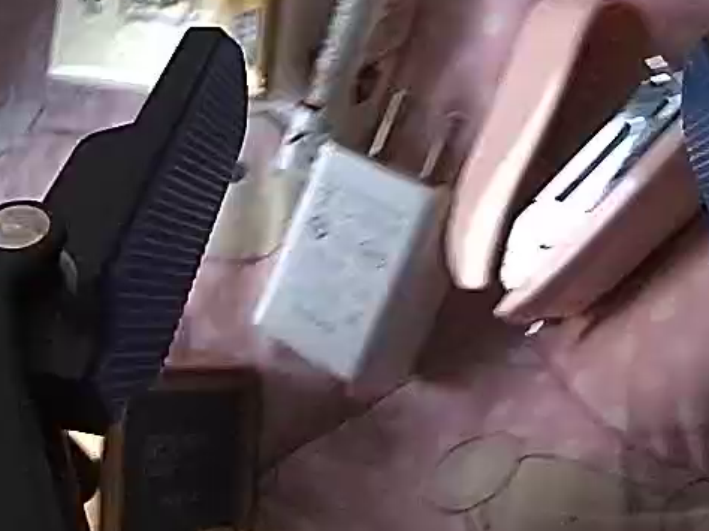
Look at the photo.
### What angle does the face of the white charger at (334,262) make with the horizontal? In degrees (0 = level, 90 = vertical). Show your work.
Normal (right, down, forward): (-0.55, -0.01, -0.83)
Up: (-0.54, 0.00, -0.84)
Result: 1°.

